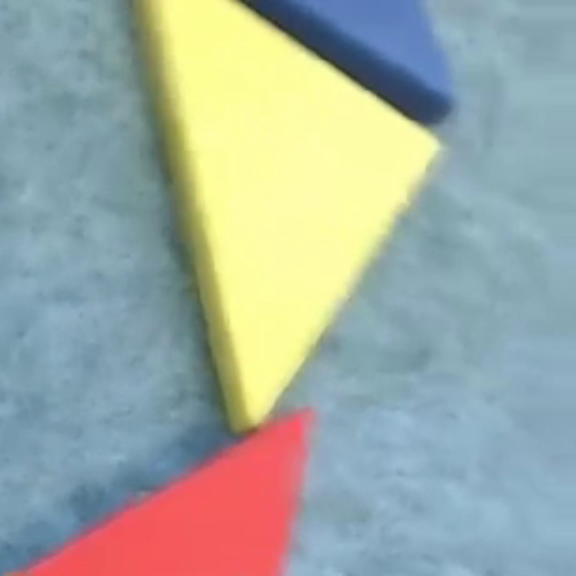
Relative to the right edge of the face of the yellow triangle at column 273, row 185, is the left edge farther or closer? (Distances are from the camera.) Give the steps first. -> Normal (right, down, forward): x=0.47, y=-0.37, z=-0.80
Result: closer
